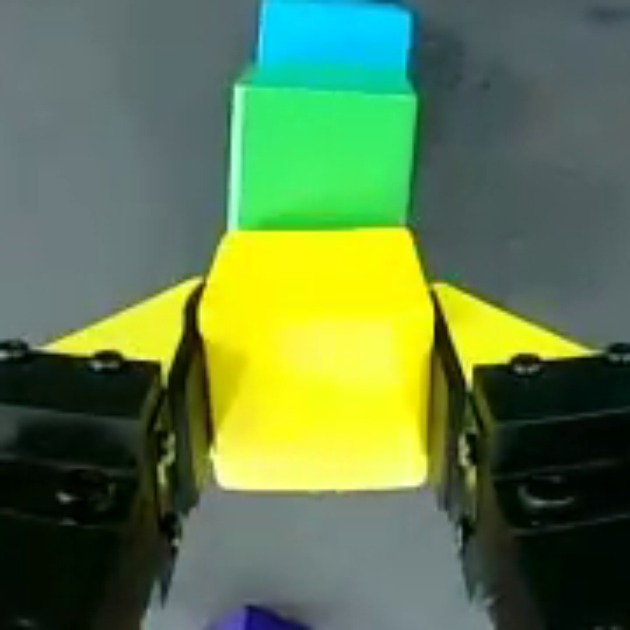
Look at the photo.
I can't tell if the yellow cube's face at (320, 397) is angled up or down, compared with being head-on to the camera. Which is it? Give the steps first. Normal (right, down, forward): x=0.02, y=0.44, z=-0.90
Result: Down.
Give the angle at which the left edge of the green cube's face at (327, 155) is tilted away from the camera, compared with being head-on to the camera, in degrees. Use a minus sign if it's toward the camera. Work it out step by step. Normal (right, down, forward): x=-0.03, y=0.47, z=-0.88
Result: 1
